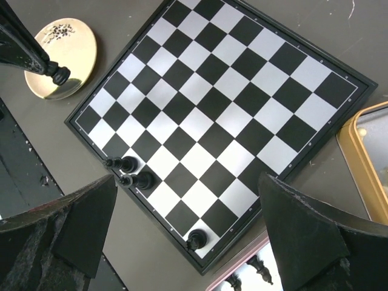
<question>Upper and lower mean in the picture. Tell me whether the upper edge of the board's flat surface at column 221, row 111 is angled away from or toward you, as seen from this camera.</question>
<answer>Away.</answer>
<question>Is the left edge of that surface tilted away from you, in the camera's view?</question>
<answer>Yep.</answer>
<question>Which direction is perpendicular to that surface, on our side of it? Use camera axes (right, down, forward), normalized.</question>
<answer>[-0.25, -0.15, -0.96]</answer>
